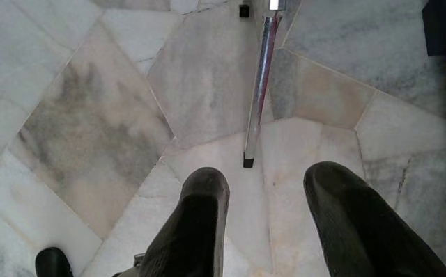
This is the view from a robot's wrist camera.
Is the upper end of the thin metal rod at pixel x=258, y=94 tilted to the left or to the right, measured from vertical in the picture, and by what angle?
9° right
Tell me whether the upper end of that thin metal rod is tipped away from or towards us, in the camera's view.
towards
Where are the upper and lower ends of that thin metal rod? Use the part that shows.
x=271, y=11 and x=247, y=167
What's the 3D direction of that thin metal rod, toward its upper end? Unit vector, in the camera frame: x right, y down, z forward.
(0.02, -0.66, -0.75)
